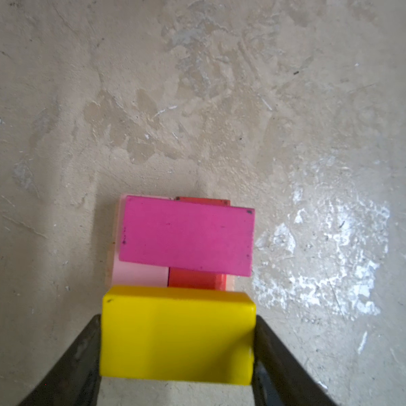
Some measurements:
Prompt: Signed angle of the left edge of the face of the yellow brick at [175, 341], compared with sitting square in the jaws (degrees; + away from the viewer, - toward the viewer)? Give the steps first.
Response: Normal (right, down, forward): [0.10, -0.03, -1.00]
Line between the fingertips: [0.99, 0.00, 0.13]
Result: 2

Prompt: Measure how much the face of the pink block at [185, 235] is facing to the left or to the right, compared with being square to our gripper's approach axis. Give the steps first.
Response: Normal (right, down, forward): [0.07, -0.07, -1.00]
Fingers: [-0.11, -0.46, 0.88]
Result: To the left by 4°

